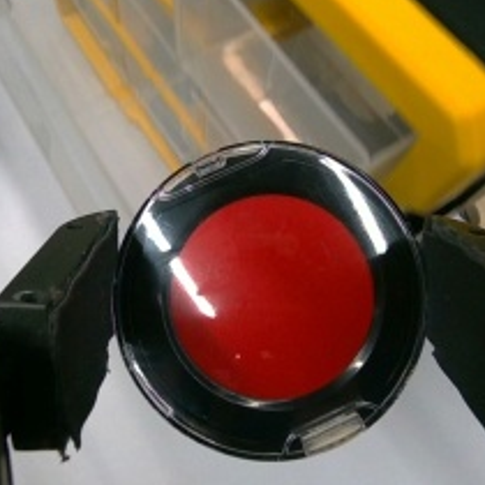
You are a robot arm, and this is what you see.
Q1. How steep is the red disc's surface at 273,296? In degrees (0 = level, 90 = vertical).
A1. 18 degrees

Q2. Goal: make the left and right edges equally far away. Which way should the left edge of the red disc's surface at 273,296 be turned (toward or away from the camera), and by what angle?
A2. Turn it 6 degrees away from the camera

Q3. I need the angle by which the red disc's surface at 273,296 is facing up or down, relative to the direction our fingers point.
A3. 23 degrees up

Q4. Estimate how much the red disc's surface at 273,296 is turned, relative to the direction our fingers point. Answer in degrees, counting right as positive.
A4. -1

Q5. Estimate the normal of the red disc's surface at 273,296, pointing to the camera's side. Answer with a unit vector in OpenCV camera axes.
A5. [0.04, -0.02, -1.00]

